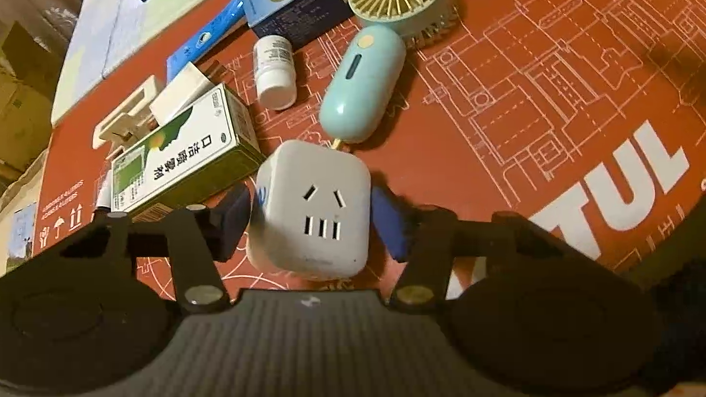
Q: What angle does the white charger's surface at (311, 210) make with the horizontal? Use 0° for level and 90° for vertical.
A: 44 degrees
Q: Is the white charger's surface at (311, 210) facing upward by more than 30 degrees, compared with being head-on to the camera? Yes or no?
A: no
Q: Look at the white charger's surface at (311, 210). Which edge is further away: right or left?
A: right
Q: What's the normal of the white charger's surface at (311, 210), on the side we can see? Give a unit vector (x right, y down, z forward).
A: (0.40, -0.27, -0.88)
